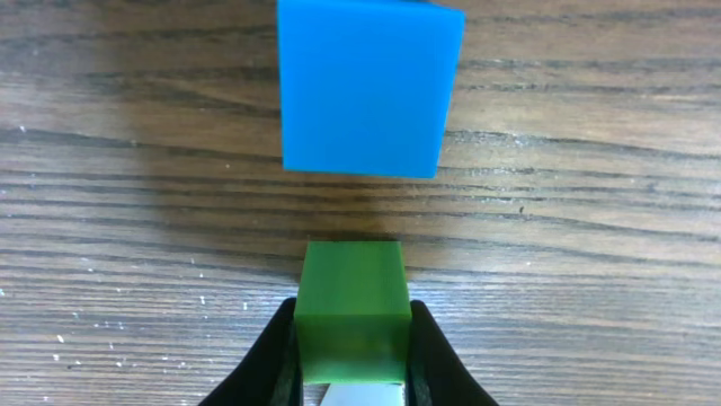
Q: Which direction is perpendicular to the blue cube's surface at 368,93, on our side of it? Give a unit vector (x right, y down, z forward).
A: x=-0.02, y=0.42, z=-0.91
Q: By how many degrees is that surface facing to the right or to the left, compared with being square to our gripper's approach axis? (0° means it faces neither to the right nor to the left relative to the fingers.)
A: 1 degree to the left
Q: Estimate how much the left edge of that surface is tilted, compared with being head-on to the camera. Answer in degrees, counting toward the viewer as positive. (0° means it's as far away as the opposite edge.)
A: 0
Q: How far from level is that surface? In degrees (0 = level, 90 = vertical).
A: 5 degrees
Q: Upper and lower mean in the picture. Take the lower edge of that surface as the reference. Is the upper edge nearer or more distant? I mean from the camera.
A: nearer
